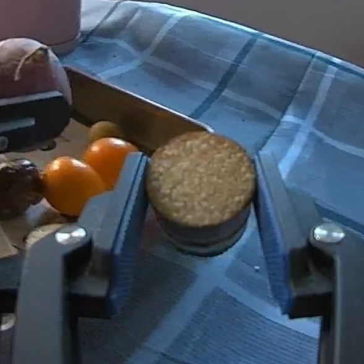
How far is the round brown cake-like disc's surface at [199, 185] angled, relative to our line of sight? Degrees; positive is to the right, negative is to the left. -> -3
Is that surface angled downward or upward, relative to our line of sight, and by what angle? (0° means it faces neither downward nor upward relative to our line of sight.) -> 27 degrees upward
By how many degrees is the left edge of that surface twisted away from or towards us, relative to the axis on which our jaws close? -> 4 degrees away from us
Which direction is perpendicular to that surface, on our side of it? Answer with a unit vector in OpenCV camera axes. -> (-0.09, -0.47, -0.88)
